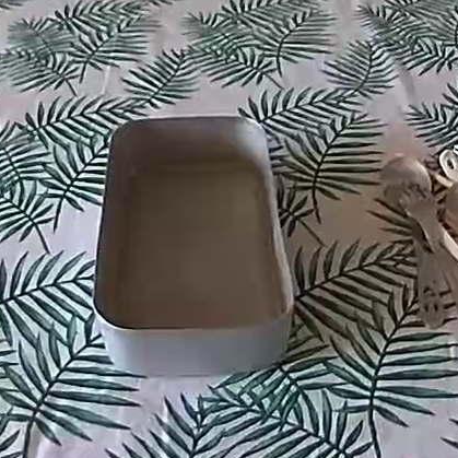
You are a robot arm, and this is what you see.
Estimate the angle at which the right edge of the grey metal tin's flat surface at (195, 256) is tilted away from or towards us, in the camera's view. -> Towards us by 3°
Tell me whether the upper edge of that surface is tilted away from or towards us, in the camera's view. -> Away from us
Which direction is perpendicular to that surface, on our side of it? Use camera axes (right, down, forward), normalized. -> x=-0.01, y=-0.67, z=-0.74
